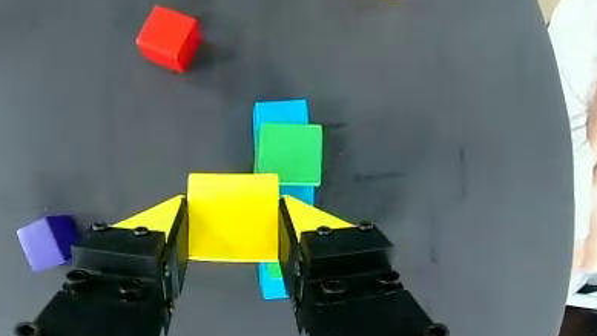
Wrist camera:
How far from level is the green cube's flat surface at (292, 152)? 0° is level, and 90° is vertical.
1 deg.
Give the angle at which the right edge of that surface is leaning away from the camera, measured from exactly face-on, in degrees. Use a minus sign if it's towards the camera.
9
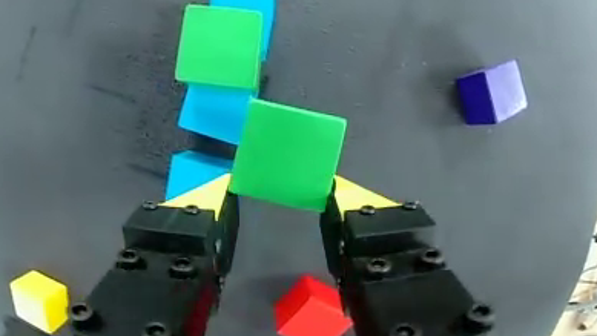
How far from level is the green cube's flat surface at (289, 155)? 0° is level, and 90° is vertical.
4 deg.
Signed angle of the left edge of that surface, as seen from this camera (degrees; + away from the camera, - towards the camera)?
-1
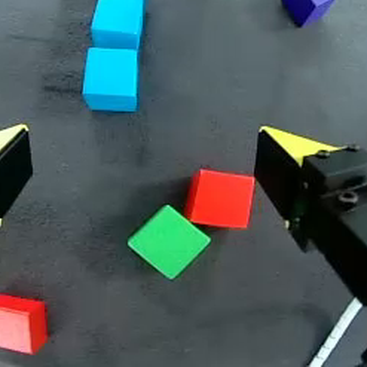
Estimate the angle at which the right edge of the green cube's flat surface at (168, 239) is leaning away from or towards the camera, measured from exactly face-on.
6 deg away.
